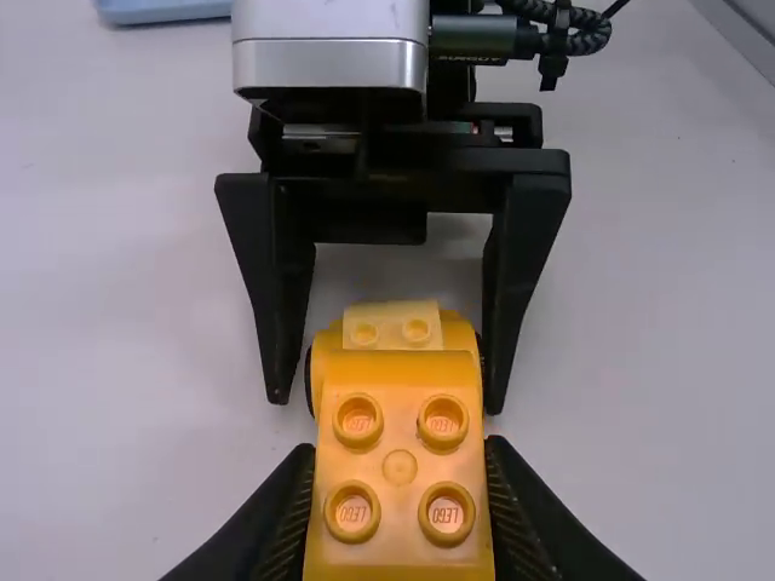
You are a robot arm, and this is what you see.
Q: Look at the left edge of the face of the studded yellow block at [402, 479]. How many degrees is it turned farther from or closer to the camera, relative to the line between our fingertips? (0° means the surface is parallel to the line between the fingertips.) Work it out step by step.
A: Normal (right, down, forward): x=-0.02, y=-0.59, z=-0.81
Line between the fingertips: x=1.00, y=-0.01, z=-0.03
Result: 0 deg
